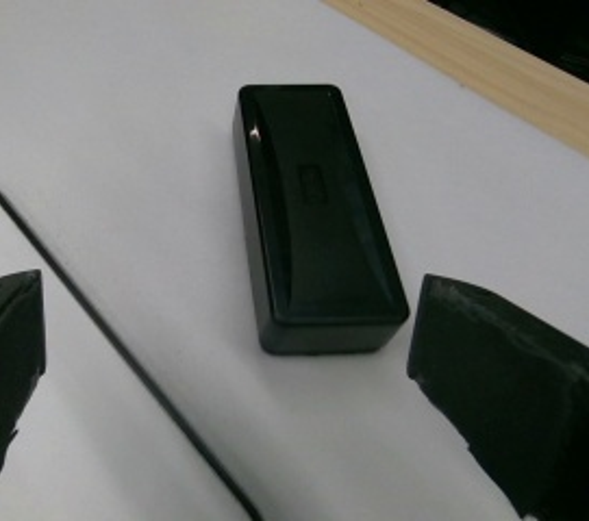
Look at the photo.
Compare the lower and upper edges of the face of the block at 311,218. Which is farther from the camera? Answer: The upper edge
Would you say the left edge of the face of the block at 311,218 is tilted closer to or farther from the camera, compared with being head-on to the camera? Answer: Closer to the camera
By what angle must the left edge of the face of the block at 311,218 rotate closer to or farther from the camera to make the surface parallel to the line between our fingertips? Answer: 0 degrees
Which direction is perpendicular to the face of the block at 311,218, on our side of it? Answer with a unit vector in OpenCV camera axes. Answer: [0.21, -0.51, -0.84]
